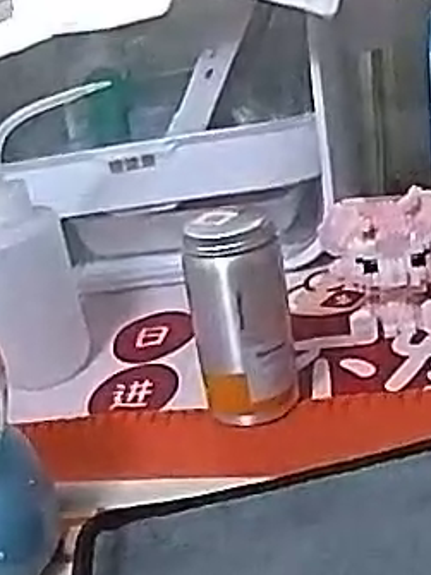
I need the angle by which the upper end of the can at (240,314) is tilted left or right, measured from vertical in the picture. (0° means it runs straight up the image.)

Left by 9 deg.

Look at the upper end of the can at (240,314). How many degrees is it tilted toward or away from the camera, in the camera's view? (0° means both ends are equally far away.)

Toward the camera by 21 deg.

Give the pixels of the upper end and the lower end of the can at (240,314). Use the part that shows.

(223,206) and (259,423)

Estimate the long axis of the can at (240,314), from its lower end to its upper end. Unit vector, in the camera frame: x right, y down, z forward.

x=-0.18, y=-0.93, z=-0.33

